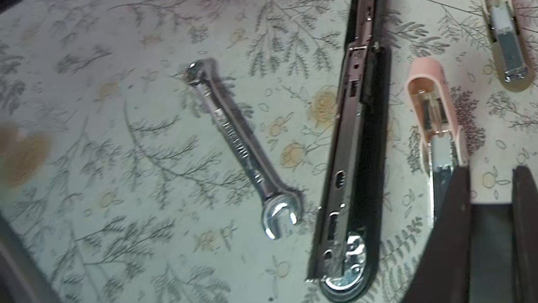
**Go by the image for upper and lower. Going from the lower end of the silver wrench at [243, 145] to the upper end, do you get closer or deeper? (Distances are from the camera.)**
deeper

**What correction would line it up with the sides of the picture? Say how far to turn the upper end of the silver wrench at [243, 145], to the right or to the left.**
turn it 31 deg right

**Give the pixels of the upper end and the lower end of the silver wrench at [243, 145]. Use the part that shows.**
[194, 62] and [292, 226]

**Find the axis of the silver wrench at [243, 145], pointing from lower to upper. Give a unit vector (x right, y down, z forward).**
(-0.48, -0.72, 0.50)

